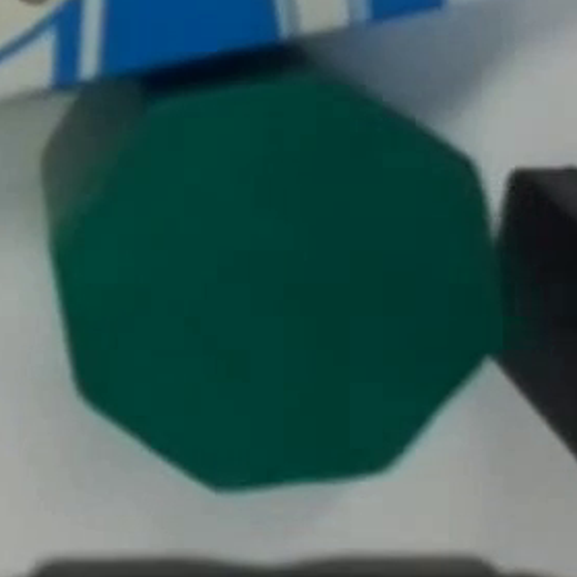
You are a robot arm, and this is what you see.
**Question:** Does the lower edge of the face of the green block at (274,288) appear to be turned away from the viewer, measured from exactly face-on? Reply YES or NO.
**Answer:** YES

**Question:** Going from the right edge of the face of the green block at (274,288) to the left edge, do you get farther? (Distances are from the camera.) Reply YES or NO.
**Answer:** NO

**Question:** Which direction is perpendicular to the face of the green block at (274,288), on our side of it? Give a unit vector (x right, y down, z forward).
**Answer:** x=0.14, y=0.27, z=-0.95

